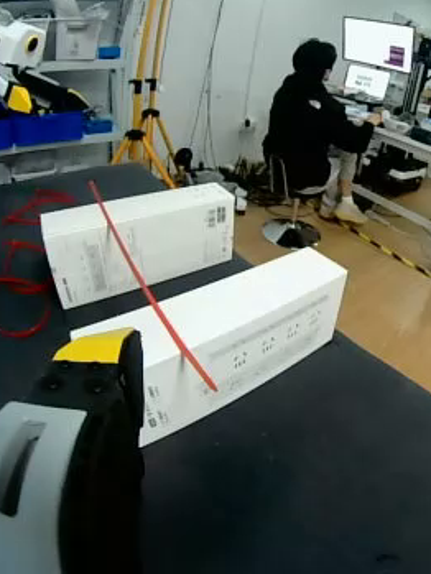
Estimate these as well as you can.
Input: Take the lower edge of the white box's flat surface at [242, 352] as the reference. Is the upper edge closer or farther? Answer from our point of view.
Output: closer
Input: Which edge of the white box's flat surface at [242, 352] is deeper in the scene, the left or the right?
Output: right
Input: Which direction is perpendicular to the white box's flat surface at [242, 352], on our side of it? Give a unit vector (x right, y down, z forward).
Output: [0.53, 0.52, -0.68]
